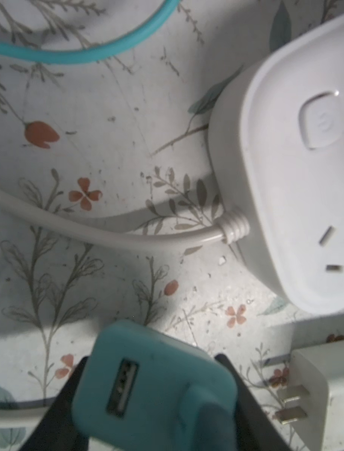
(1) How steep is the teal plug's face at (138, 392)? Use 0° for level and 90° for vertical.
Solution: 32 degrees.
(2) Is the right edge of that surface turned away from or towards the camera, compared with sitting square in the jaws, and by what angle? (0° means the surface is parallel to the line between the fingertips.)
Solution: Towards by 1 degree.
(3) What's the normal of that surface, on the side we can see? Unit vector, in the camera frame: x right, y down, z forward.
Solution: [0.06, -0.31, -0.95]
